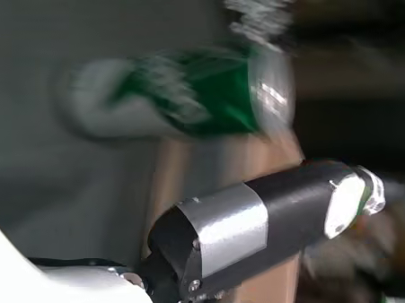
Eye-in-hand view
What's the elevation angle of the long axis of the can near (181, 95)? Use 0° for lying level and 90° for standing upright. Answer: 85 degrees.
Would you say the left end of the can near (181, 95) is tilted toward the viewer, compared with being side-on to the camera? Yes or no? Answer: No.
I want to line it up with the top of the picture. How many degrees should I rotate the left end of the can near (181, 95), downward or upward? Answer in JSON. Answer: {"turn": "up", "degrees": 3}
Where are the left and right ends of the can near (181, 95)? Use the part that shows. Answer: (60, 101) and (293, 89)
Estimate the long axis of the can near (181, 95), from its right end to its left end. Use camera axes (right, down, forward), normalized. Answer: (-0.87, -0.01, 0.50)
